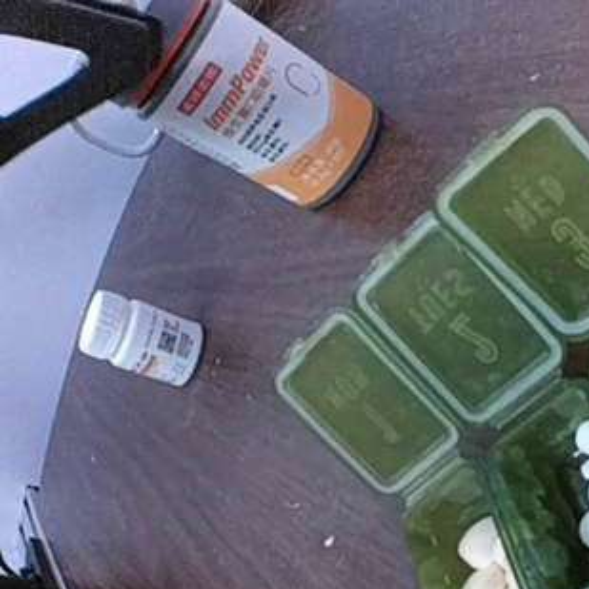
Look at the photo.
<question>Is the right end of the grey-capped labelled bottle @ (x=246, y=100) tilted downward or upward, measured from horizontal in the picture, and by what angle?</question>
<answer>down by 35 degrees</answer>
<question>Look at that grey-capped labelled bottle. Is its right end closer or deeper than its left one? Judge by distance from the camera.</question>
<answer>deeper</answer>
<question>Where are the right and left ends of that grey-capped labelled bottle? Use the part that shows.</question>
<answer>(x=353, y=176) and (x=136, y=25)</answer>
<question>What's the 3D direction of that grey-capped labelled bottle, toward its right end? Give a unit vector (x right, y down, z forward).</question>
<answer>[0.79, 0.41, 0.46]</answer>
